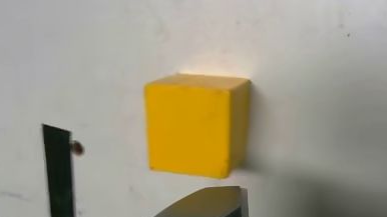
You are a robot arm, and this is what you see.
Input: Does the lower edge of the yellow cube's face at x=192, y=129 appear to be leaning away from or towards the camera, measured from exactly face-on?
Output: away
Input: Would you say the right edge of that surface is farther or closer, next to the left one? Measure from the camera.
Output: closer
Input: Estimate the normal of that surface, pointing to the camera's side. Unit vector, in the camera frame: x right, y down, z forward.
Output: [-0.32, 0.15, -0.94]
